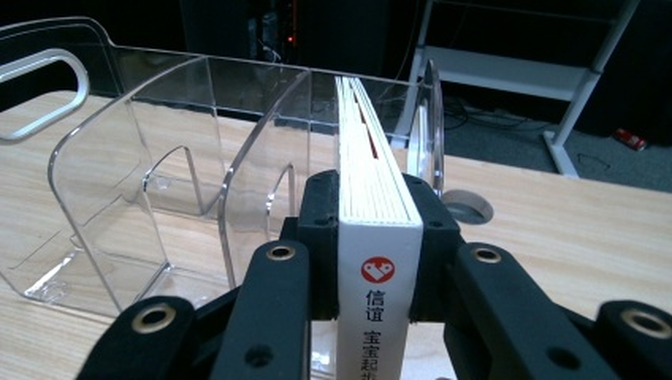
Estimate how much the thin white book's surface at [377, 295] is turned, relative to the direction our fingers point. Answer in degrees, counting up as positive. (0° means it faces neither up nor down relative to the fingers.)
-4
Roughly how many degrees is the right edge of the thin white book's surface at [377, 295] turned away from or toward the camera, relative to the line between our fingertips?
0°.
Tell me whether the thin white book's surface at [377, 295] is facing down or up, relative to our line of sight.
Down.
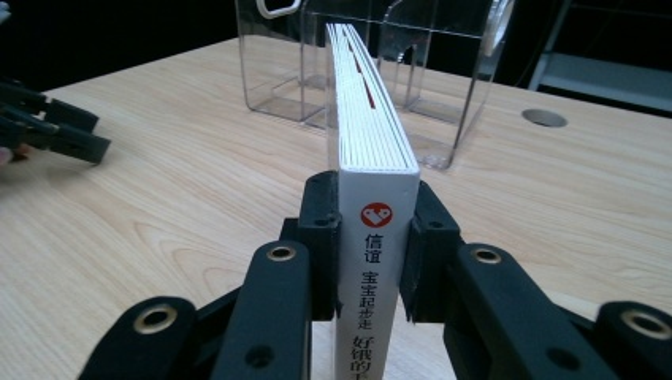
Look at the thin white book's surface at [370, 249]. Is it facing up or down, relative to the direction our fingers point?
Down.
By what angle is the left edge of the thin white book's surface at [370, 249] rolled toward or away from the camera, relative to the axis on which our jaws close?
2° toward.
